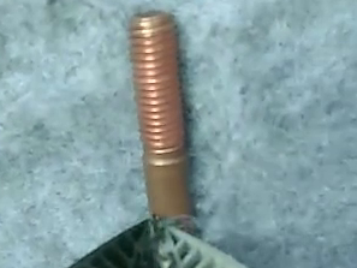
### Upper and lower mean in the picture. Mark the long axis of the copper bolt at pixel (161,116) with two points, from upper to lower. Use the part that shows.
(150,12) and (171,217)

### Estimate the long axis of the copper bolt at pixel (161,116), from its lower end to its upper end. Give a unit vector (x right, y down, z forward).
x=-0.08, y=-0.90, z=-0.43

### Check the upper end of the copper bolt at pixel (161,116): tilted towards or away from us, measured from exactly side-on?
Towards us.

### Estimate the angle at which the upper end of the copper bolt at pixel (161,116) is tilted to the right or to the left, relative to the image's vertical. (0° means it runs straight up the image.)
6° to the left.

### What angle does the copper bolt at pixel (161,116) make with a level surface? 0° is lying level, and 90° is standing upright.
1°.

